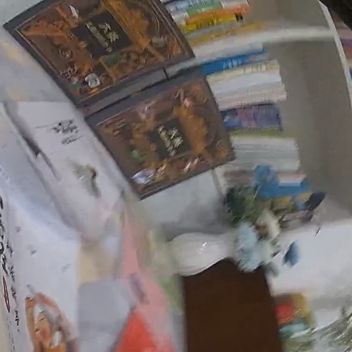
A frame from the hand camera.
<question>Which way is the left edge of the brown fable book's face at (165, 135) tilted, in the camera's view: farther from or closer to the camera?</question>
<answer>closer to the camera</answer>
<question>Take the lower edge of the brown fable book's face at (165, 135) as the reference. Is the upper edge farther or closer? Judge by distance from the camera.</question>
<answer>closer</answer>
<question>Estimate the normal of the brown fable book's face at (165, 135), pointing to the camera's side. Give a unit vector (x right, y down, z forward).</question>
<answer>x=0.30, y=0.44, z=-0.85</answer>
